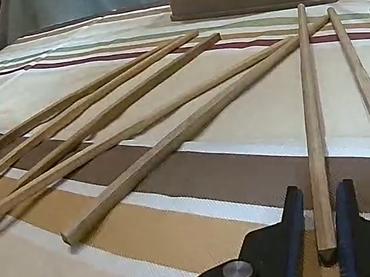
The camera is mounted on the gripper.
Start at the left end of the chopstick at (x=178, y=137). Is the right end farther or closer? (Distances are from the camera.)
farther
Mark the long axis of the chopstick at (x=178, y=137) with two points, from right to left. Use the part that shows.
(x=300, y=38) and (x=64, y=240)
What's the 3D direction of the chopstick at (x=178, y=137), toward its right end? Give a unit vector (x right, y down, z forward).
(0.66, -0.57, 0.49)
